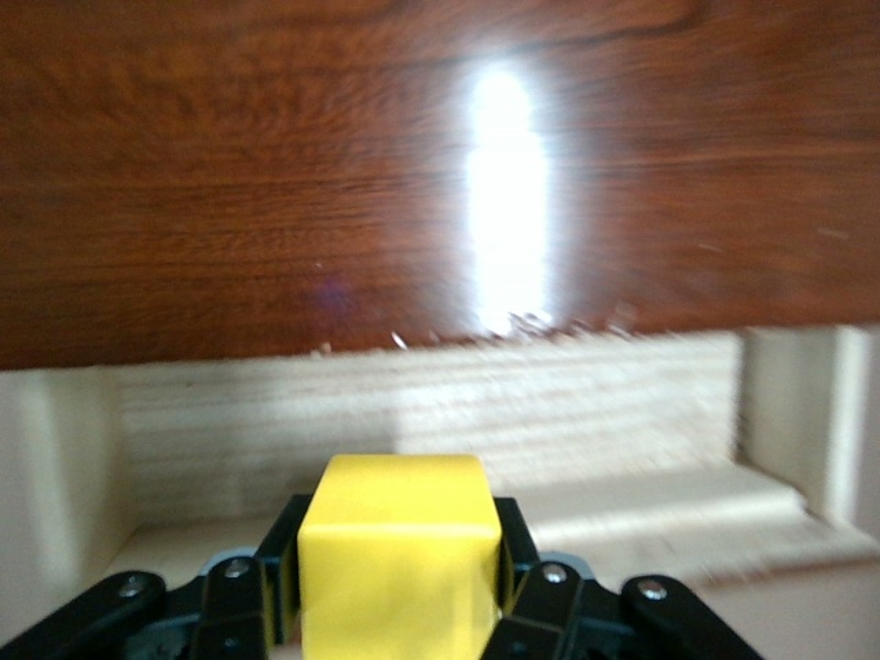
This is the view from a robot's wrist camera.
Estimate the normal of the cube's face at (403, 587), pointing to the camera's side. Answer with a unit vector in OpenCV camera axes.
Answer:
x=0.06, y=0.10, z=-0.99
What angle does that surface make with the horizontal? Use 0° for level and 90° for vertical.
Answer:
5°
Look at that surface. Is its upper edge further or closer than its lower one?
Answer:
closer
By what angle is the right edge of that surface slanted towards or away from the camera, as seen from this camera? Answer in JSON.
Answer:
{"direction": "none", "degrees": 0}
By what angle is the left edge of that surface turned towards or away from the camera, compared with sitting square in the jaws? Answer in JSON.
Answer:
{"direction": "towards", "degrees": 3}
